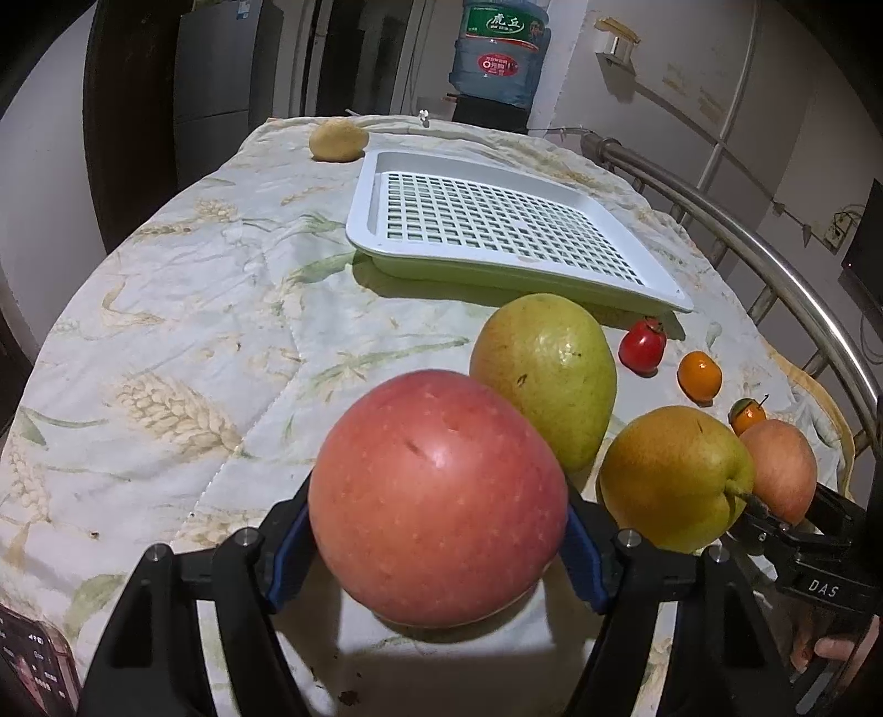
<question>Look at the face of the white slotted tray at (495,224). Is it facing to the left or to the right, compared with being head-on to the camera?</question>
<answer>Right.</answer>
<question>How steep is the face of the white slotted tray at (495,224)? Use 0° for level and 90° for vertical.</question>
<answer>1°.</answer>
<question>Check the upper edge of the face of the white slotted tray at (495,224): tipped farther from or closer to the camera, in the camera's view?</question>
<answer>Farther.</answer>
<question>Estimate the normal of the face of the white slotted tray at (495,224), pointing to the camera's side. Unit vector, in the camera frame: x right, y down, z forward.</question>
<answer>[0.21, -0.65, -0.73]</answer>
